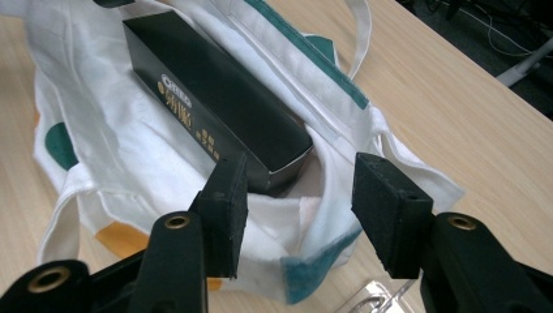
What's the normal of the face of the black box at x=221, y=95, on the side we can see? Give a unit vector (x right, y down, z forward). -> (0.16, -0.52, -0.84)
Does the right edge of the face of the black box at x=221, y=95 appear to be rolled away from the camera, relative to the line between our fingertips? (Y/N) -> Y
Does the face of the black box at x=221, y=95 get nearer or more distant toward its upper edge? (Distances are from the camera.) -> More distant
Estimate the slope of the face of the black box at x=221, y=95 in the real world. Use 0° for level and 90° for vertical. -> 4 degrees
